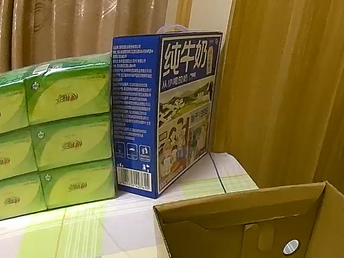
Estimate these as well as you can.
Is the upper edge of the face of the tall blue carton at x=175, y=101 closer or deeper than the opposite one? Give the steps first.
Normal (right, down, forward): (0.86, 0.17, -0.47)
Result: closer

